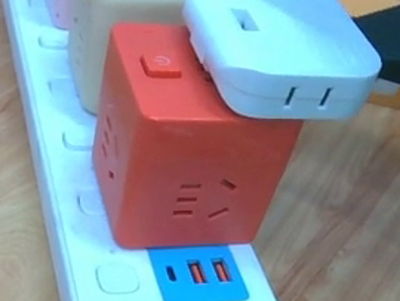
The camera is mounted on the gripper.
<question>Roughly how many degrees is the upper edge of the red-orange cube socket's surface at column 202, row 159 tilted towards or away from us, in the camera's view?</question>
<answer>41° towards us.</answer>
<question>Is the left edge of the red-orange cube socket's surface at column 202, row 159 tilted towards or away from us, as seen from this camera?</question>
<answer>Towards us.</answer>
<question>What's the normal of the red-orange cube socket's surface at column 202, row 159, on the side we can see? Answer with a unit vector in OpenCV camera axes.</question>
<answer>(0.26, 0.62, -0.74)</answer>
